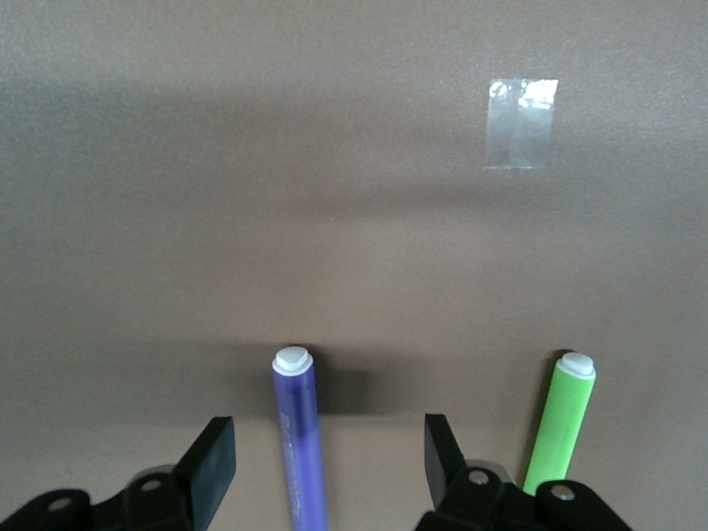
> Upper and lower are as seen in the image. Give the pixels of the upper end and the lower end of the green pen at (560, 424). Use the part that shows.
(581, 354) and (538, 498)
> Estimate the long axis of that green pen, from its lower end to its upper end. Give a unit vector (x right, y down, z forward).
(0.08, -0.95, -0.32)
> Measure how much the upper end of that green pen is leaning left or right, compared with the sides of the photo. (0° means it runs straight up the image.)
right by 17 degrees
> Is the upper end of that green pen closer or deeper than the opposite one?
closer
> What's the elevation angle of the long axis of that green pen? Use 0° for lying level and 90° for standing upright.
0 degrees
